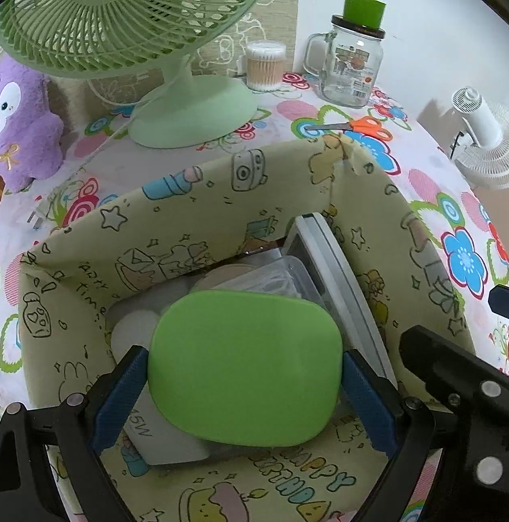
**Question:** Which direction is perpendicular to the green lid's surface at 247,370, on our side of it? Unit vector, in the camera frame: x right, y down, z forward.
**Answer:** x=0.02, y=-0.35, z=-0.94

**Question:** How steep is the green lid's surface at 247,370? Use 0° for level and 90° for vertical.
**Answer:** 3 degrees.

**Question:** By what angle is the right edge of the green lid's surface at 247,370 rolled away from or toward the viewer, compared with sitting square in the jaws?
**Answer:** Toward by 2 degrees.

